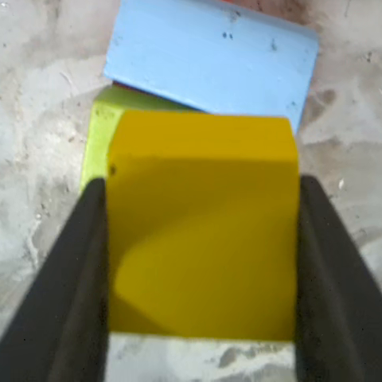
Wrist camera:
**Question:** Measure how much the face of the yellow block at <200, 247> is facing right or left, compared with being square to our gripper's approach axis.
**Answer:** Left by 3°

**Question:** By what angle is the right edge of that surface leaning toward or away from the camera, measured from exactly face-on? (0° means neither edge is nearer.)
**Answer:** Toward by 3°

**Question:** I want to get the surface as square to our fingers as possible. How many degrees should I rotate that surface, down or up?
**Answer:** Turn it down by 26°

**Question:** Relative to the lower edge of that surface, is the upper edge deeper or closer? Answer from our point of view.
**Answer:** Closer

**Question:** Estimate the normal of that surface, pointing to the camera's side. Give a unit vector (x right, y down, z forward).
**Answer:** x=-0.06, y=0.47, z=-0.88

